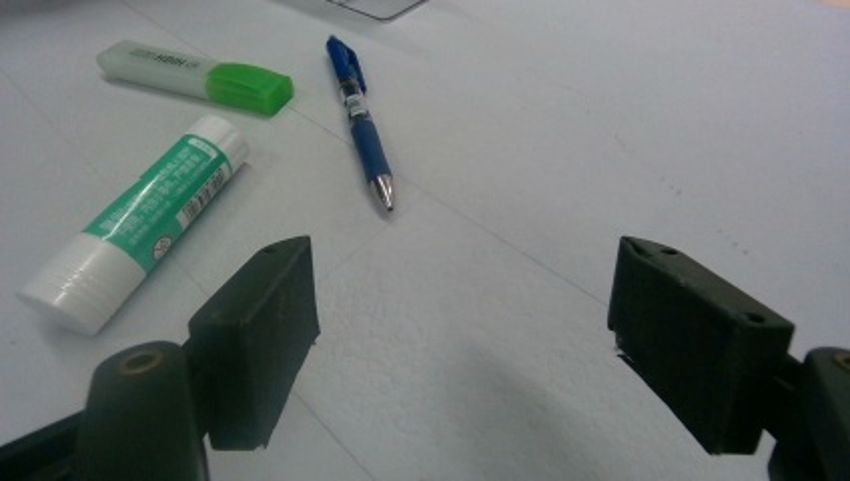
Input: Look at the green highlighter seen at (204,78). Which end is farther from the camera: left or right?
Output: the left end
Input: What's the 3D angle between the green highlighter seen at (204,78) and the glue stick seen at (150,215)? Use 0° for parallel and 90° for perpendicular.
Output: 88 degrees
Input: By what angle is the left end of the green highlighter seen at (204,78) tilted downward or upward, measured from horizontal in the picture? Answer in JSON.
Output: {"direction": "up", "degrees": 12}
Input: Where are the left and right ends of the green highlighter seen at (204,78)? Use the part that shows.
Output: (97,55) and (292,97)
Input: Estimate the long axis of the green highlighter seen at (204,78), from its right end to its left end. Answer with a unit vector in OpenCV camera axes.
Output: [-0.93, -0.27, 0.24]
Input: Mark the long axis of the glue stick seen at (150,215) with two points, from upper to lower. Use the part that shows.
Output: (233,126) and (50,320)
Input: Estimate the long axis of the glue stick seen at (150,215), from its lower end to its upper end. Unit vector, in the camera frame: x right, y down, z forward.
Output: [0.32, -0.75, 0.58]
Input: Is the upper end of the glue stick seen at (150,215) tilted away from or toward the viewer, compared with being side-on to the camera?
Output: away
